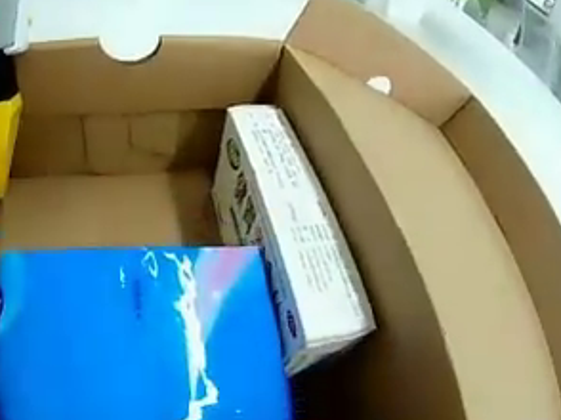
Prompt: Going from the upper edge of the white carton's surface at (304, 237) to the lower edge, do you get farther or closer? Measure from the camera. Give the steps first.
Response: Normal (right, down, forward): x=0.26, y=-0.64, z=-0.73
Result: Closer.

